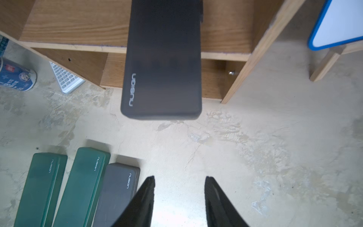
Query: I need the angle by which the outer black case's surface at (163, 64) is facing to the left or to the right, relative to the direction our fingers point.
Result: 8 deg left
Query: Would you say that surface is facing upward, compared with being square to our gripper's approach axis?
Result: yes
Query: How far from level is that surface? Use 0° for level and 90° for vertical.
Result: 1 deg
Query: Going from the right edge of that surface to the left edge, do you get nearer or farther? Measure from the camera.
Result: farther
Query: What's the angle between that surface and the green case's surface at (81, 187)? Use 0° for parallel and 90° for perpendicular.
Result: 1 deg
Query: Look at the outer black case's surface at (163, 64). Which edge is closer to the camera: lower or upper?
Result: lower
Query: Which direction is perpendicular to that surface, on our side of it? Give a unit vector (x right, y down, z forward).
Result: [-0.10, -0.21, -0.97]
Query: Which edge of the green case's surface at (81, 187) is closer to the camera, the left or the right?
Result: right
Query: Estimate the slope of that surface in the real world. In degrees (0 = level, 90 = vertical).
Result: 2 deg
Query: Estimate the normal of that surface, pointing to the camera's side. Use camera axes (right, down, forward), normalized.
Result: [-0.10, -0.19, -0.98]
